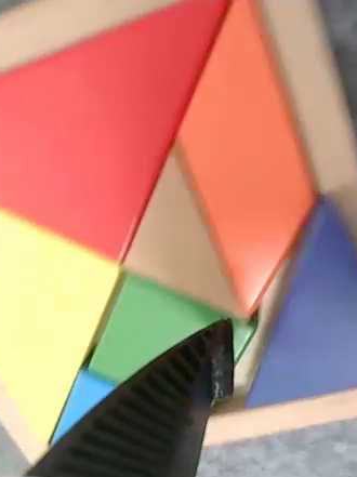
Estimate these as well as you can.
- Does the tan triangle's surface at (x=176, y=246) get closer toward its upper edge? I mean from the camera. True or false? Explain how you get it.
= Normal (right, down, forward): [-0.29, 0.37, -0.88]
Result: True.
